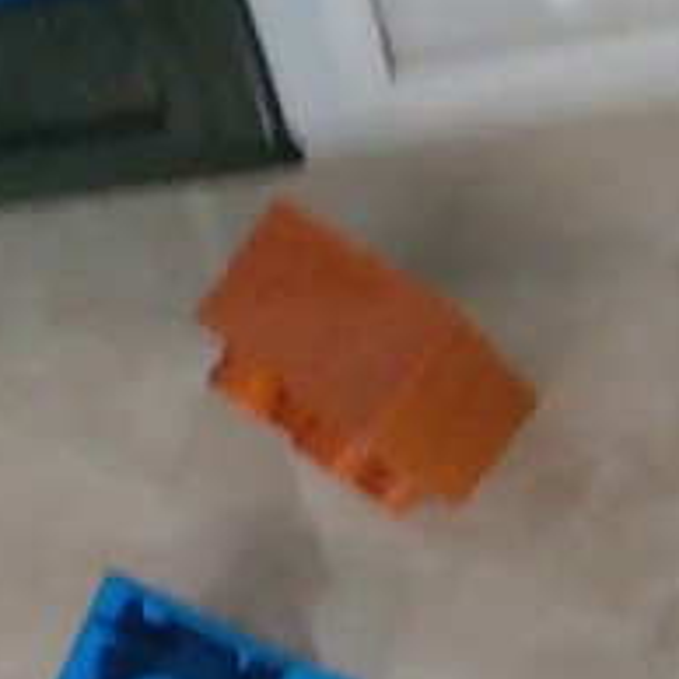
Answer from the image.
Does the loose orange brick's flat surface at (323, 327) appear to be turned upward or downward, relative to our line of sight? Up.
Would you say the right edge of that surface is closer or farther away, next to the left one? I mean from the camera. Closer.
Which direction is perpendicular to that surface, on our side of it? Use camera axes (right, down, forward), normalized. (-0.42, -0.34, -0.84)
